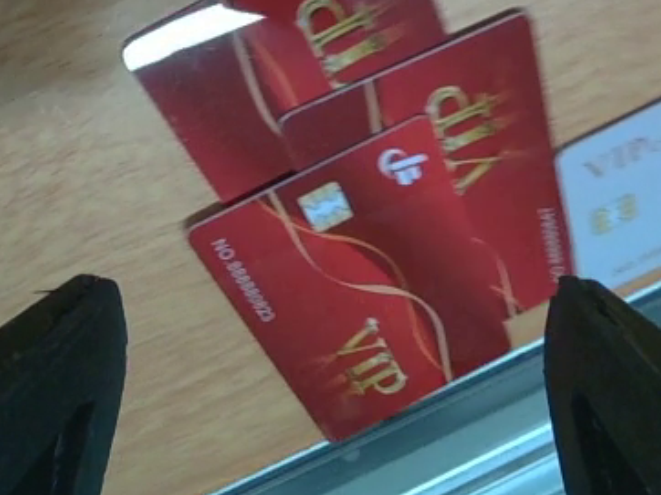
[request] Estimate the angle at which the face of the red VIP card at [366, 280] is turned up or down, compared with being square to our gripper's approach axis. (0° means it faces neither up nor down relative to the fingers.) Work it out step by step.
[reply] Normal (right, down, forward): x=0.28, y=0.65, z=-0.70
Fingers: x=0.02, y=-0.65, z=0.76
Result: down by 2°
